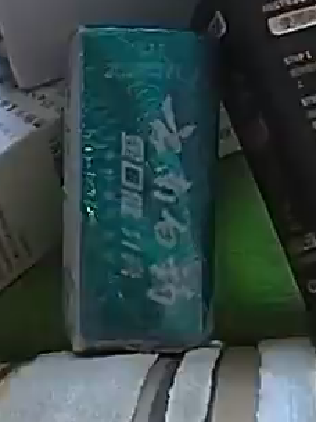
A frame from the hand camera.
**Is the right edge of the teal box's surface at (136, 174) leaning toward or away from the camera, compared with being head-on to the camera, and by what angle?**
5° away

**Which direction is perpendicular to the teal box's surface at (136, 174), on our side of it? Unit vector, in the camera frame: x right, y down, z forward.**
(0.11, 0.02, -0.99)

